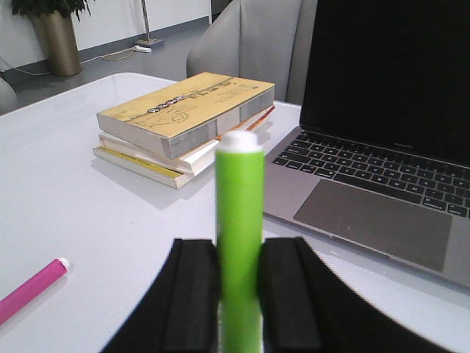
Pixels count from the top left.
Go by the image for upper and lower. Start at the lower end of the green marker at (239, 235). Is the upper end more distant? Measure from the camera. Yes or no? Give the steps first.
Ends: upper (237, 131); lower (242, 352)
Axis, lower to upper (right, down, forward): (-0.02, -0.96, -0.27)
Result: no
